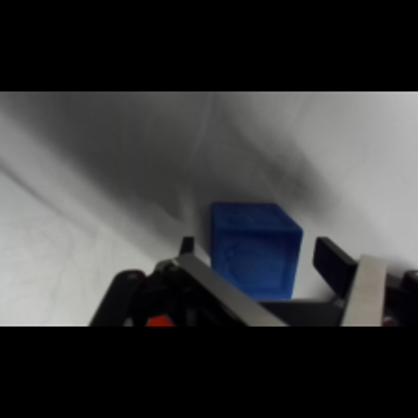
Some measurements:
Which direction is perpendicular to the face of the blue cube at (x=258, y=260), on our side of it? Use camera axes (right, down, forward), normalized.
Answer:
(0.02, 0.26, -0.96)
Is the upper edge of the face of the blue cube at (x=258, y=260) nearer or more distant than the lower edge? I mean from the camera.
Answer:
Nearer.
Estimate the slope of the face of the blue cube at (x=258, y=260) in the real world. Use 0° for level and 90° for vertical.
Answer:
3°.
